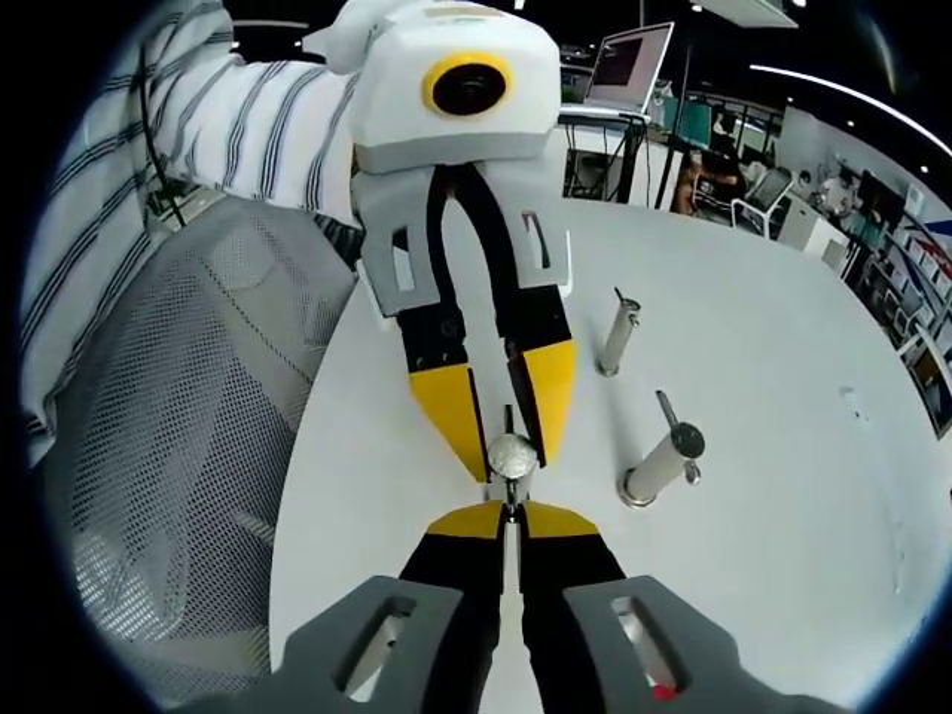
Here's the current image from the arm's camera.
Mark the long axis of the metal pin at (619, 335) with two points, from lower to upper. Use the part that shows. (603, 375) and (635, 295)
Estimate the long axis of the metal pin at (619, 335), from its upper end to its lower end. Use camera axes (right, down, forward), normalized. x=0.02, y=0.67, z=0.74
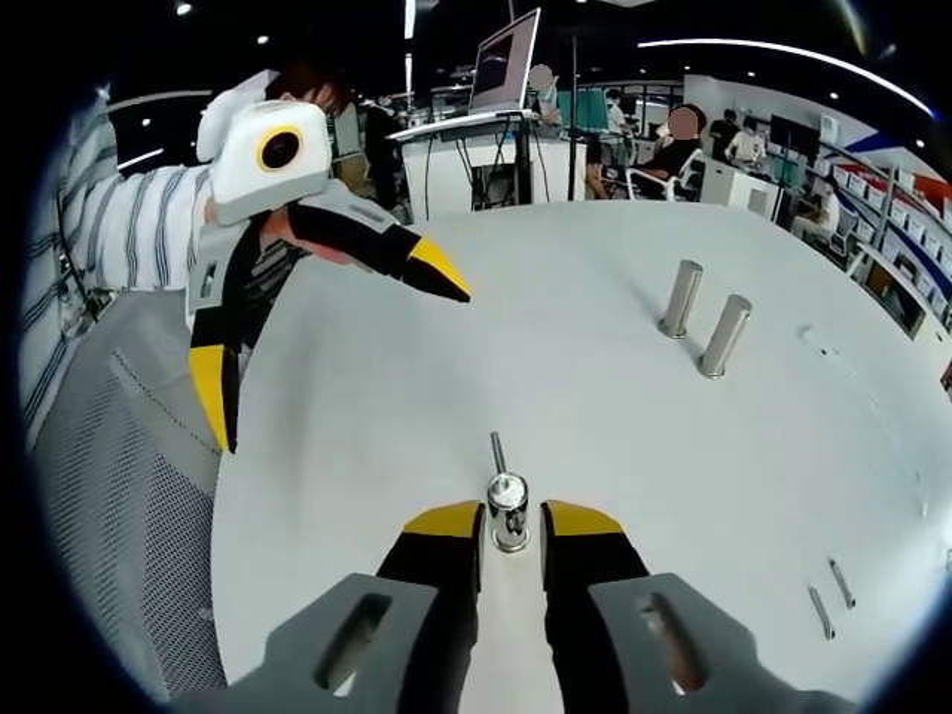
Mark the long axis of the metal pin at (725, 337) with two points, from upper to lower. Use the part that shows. (742, 297) and (706, 376)
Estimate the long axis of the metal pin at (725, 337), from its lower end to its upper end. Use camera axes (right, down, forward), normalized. x=-0.08, y=-0.75, z=-0.65
